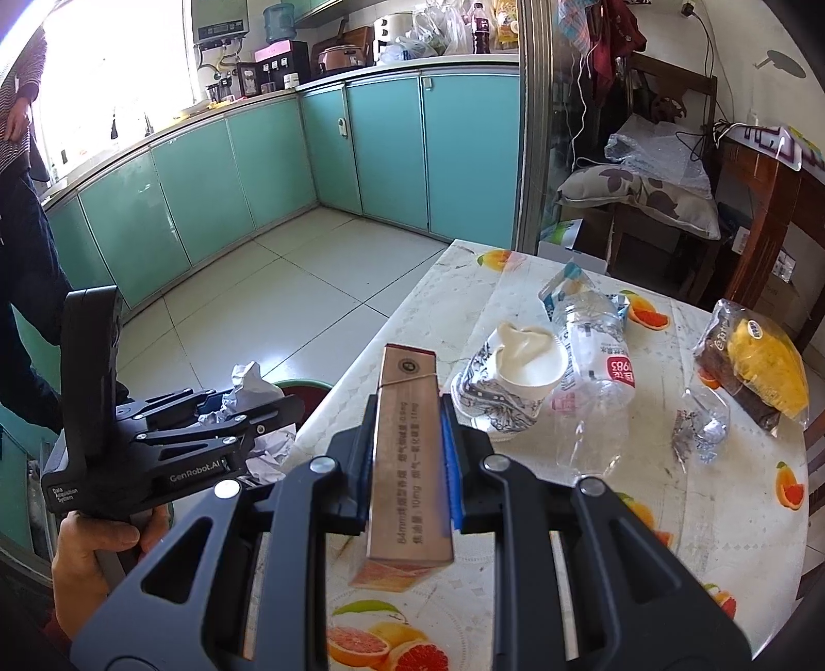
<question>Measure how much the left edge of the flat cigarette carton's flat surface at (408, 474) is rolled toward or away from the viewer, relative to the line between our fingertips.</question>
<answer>Toward the viewer by 7 deg</answer>
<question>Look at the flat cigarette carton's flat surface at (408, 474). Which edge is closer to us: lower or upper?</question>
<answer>The lower edge</answer>
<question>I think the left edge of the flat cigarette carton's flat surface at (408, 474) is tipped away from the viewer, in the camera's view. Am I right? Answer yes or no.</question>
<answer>No</answer>
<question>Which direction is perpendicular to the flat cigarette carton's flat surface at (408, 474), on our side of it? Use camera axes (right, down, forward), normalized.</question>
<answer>(0.13, -0.78, -0.62)</answer>
